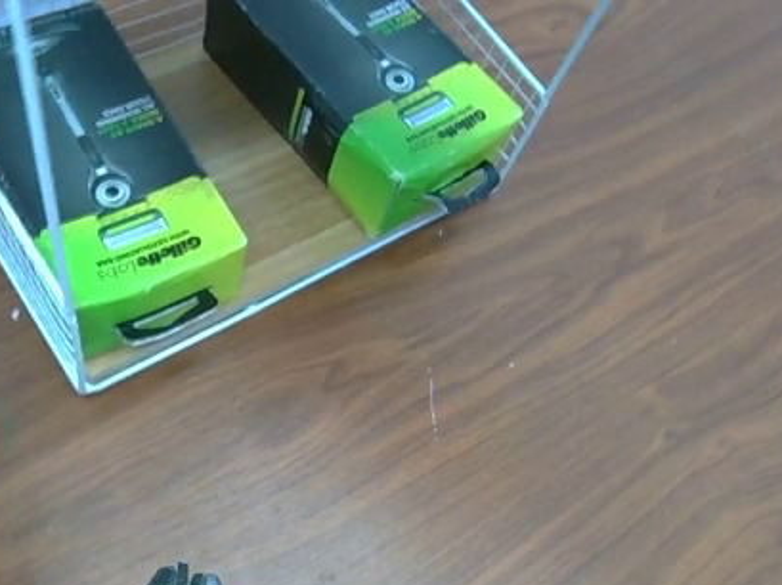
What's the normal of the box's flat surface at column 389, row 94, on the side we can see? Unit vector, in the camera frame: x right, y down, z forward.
[0.29, -0.52, -0.81]
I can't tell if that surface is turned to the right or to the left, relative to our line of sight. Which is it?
right
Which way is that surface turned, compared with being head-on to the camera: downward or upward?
up
